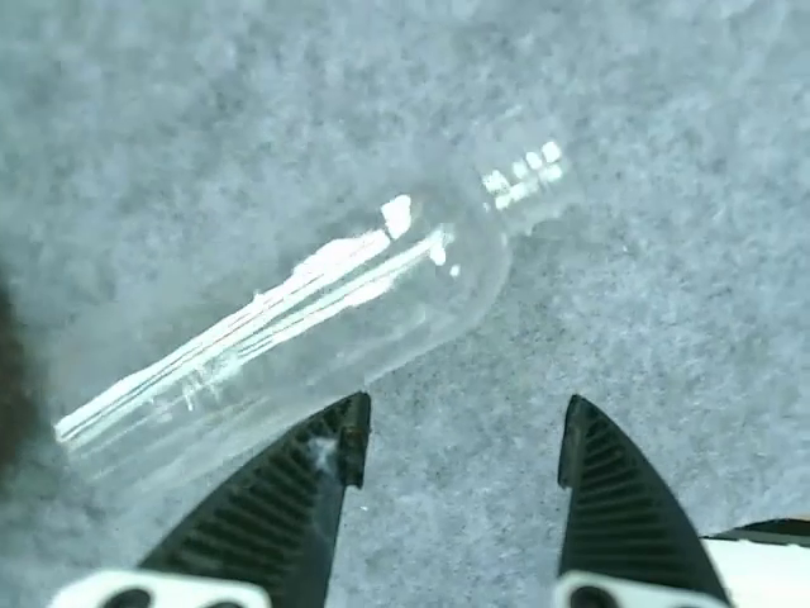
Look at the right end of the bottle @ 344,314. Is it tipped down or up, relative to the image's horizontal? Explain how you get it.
Ends: right 569,160; left 90,489
Result: up
